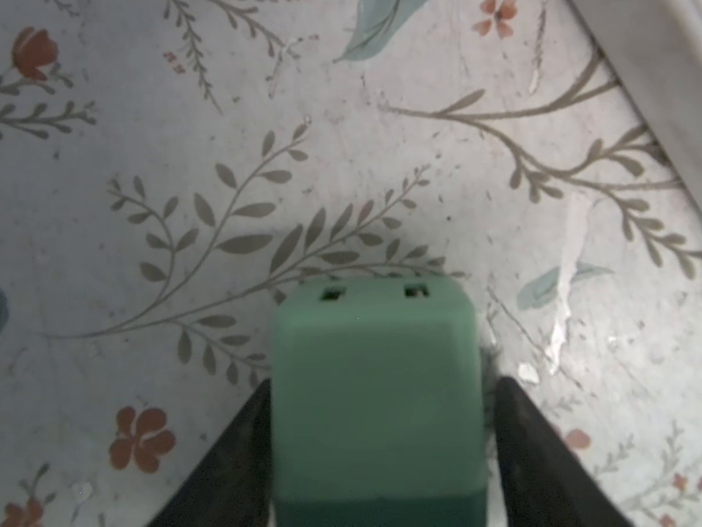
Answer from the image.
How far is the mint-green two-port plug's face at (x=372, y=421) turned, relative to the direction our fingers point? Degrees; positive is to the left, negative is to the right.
-1
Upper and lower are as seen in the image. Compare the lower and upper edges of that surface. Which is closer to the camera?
upper
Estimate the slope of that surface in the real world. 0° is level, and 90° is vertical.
3°
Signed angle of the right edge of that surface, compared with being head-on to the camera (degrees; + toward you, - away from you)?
0
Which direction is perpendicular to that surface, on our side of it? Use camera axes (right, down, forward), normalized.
[-0.06, 0.17, -0.98]
